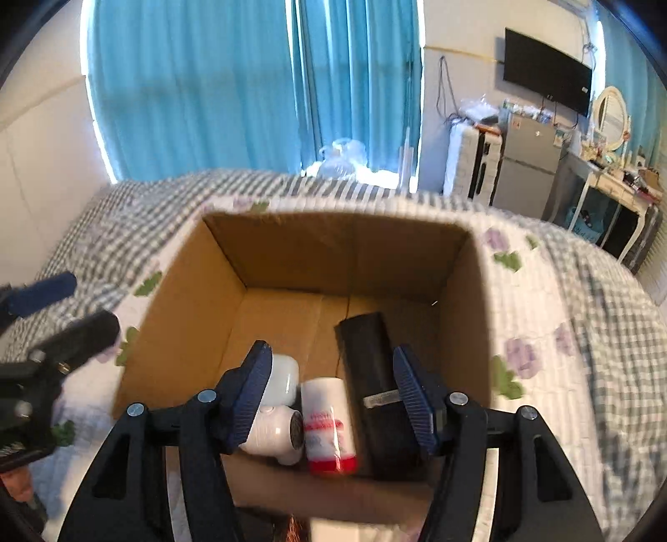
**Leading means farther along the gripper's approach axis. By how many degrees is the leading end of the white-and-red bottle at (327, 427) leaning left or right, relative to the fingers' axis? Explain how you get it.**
Ends: upper (319, 377); lower (335, 476)
Axis, lower to upper (right, down, forward): x=-0.16, y=-0.73, z=0.66
Fingers: x=0.00, y=-0.22, z=0.98
Result: 11° left

